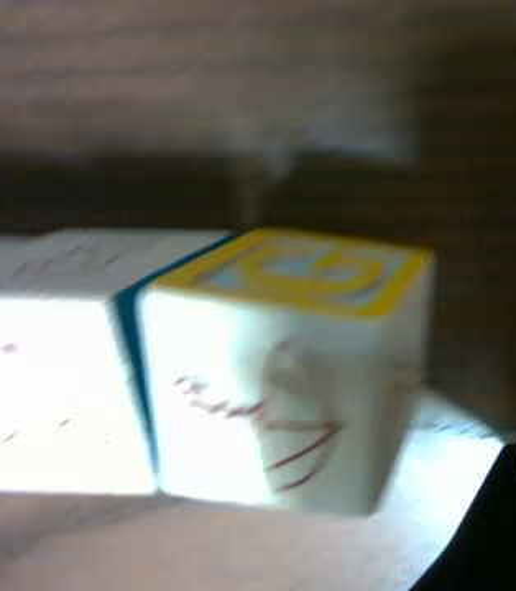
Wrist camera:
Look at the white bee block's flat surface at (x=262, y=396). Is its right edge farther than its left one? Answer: nope
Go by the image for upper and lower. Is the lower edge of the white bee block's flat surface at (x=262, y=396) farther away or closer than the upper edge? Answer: farther away
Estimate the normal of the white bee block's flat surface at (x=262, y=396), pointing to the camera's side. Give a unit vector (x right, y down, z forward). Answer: (-0.44, 0.27, -0.86)
